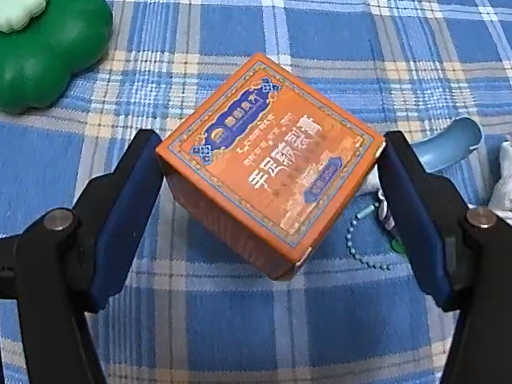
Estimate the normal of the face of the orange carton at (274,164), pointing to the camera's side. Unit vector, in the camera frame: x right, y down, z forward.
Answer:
[0.00, -0.28, -0.96]
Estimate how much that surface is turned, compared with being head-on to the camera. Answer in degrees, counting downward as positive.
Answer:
-20
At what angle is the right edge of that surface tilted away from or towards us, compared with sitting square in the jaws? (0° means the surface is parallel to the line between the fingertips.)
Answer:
2° away from us
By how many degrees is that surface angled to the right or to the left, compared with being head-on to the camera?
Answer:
3° to the right
